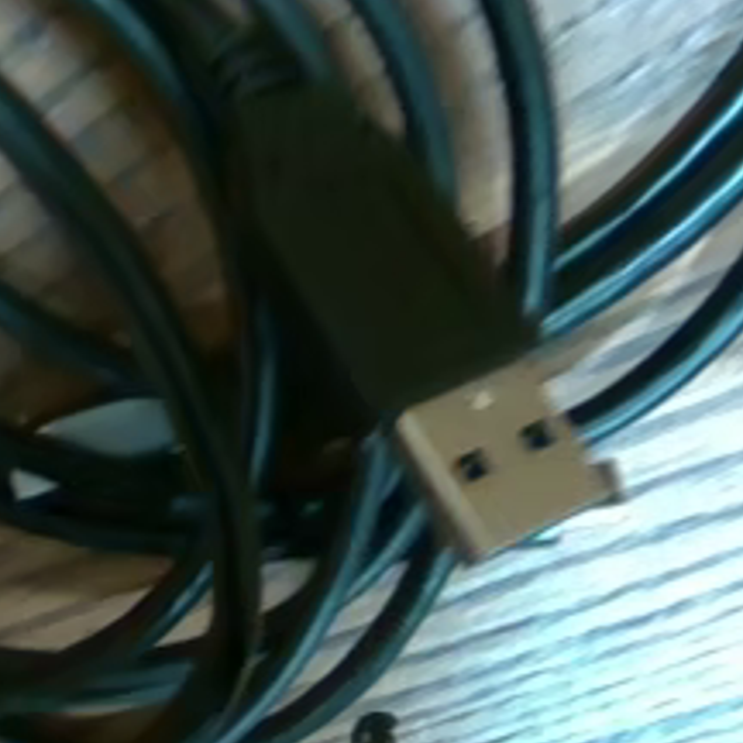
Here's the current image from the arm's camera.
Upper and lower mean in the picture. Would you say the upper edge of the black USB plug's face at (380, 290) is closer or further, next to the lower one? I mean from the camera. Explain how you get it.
Normal (right, down, forward): (-0.01, -0.43, -0.90)
Result: further

